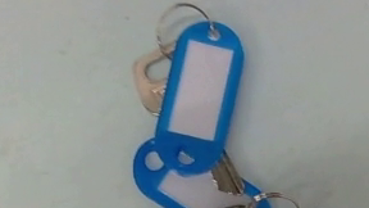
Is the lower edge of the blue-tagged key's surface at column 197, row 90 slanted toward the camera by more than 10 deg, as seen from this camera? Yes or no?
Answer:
Yes.
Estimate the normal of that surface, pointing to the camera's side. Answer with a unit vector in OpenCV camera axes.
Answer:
x=-0.02, y=-0.36, z=-0.93
